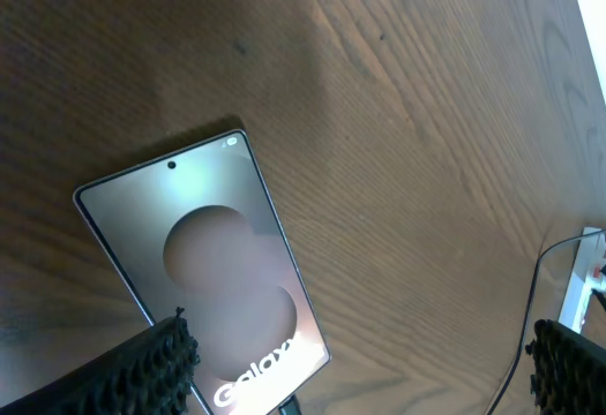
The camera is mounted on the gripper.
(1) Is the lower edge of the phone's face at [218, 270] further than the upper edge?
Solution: Yes.
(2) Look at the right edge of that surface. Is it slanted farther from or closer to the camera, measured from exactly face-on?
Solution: Farther from the camera.
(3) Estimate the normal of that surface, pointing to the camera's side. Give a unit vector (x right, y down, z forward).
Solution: x=0.56, y=0.14, z=-0.82
